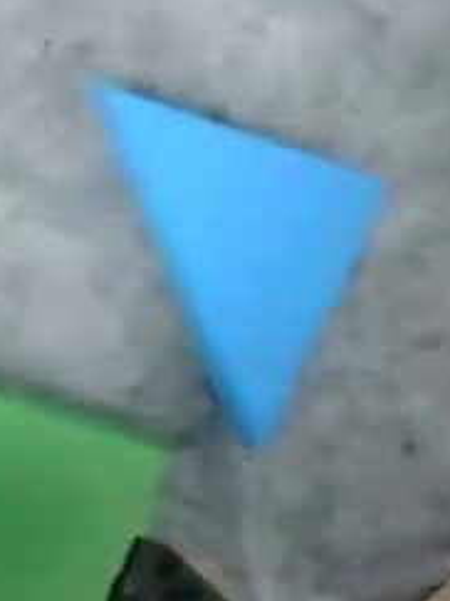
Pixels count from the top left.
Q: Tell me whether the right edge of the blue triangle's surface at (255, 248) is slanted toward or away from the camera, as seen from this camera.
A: Away.
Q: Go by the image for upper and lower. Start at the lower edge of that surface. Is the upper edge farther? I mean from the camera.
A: No.
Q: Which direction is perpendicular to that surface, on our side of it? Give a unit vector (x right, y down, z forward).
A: [0.25, 0.18, -0.95]
